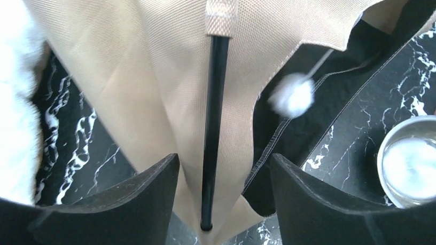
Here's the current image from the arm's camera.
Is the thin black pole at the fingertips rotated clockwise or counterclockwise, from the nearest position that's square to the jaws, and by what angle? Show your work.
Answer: Ends: upper <219, 36>; lower <205, 230>
Axis, lower to upper (right, down, forward): x=0.08, y=-0.88, z=-0.47
Fingers: x=0.03, y=-0.74, z=0.67
Result: clockwise by 6 degrees
